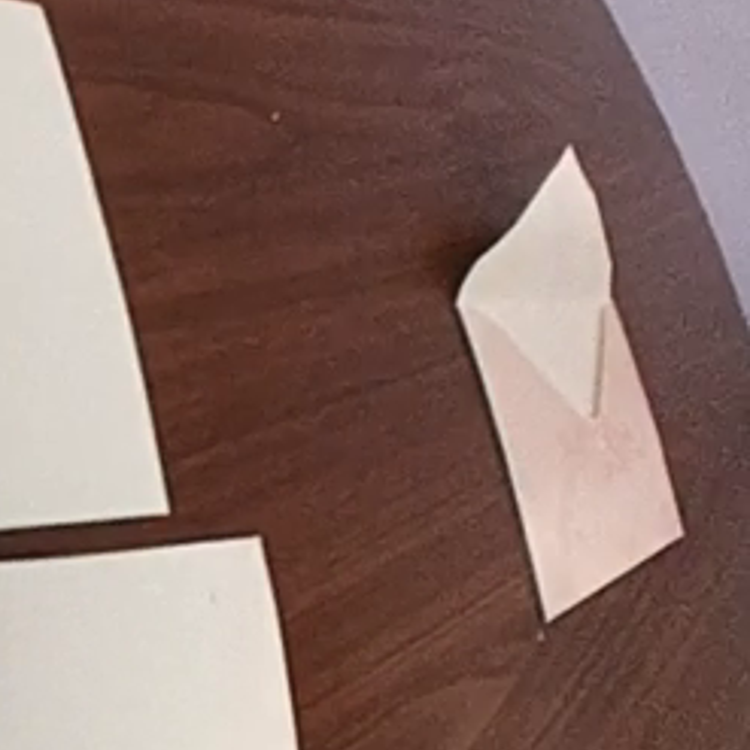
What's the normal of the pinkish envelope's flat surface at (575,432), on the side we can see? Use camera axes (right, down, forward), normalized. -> (0.78, -0.31, -0.55)
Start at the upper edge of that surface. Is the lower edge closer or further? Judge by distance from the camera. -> closer
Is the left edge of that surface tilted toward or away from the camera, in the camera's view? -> toward the camera
